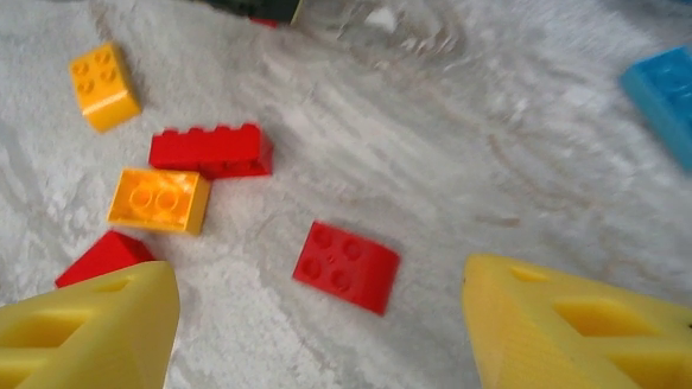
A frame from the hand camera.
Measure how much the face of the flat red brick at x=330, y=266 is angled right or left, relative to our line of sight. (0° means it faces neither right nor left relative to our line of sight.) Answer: Left by 5 deg
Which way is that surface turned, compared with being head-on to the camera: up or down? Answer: Up
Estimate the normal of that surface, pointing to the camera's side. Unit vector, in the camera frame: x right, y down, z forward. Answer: x=-0.05, y=-0.28, z=-0.96
